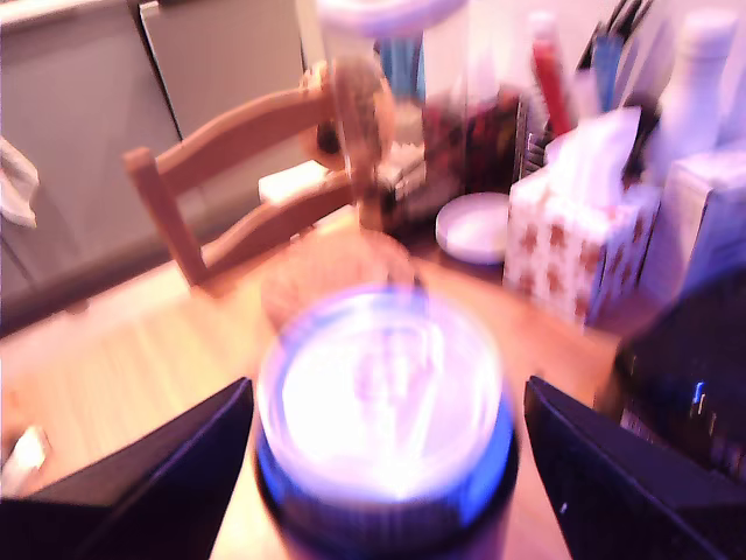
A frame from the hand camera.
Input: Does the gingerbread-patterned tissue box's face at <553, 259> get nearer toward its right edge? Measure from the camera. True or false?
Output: true
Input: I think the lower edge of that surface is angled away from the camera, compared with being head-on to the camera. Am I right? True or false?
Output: true
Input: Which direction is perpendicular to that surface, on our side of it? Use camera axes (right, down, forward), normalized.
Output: x=-0.78, y=0.47, z=-0.41
